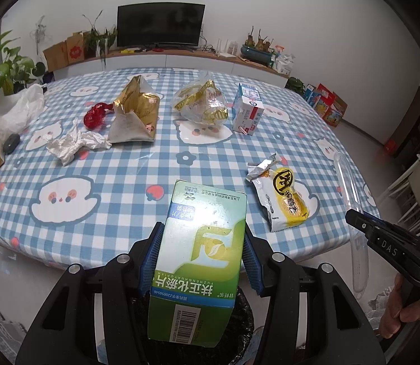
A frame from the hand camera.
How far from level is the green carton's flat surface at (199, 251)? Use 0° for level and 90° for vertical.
9°

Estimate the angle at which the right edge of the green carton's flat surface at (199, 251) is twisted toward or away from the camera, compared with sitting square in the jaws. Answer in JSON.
{"direction": "away", "degrees": 4}

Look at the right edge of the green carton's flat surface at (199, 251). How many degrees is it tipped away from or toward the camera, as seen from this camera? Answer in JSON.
{"direction": "away", "degrees": 5}

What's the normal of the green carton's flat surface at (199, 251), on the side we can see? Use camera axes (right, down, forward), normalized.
x=0.14, y=-0.46, z=-0.88

